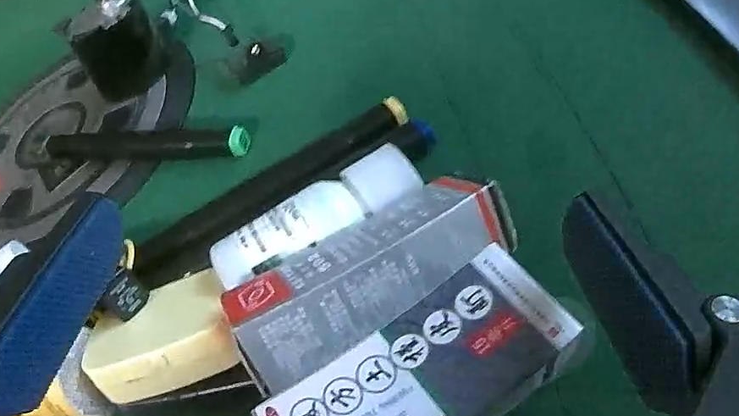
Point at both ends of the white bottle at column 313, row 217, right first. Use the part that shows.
column 411, row 161 and column 213, row 269

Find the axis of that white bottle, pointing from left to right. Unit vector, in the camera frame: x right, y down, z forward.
[0.86, -0.50, 0.08]

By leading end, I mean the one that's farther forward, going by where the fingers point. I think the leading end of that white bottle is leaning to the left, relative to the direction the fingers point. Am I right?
no

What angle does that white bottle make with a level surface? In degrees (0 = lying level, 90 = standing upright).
0 degrees

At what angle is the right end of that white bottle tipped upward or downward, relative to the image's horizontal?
up by 29 degrees

